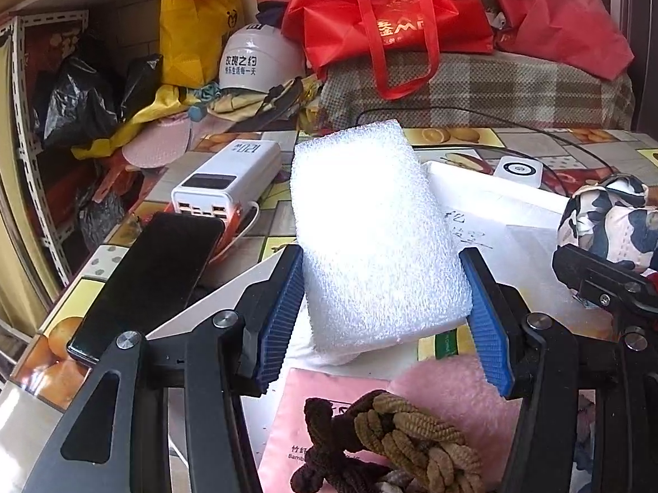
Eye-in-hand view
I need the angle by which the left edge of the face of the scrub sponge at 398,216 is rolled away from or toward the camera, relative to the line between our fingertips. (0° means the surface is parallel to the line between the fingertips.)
Away from the camera by 6°
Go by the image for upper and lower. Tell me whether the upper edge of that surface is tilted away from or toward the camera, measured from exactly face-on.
Away from the camera
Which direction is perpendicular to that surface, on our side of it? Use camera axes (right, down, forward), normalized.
x=-0.21, y=-0.45, z=-0.87
